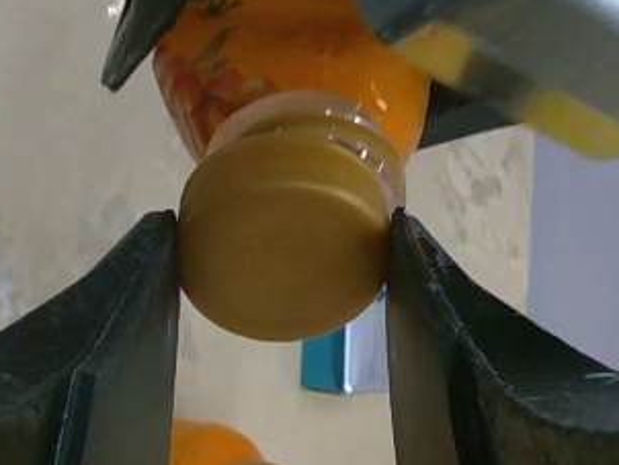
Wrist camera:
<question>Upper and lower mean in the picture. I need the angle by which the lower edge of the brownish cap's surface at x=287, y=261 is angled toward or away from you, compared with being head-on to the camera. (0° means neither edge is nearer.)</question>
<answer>away from me by 39°</answer>
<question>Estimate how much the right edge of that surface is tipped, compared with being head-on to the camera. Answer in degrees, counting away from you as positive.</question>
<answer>0</answer>
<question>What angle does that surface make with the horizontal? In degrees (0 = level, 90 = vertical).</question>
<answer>54°</answer>
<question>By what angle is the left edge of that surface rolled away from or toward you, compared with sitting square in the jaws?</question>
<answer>0°</answer>
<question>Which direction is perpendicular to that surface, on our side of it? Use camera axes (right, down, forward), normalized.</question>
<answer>x=0.02, y=0.60, z=-0.80</answer>
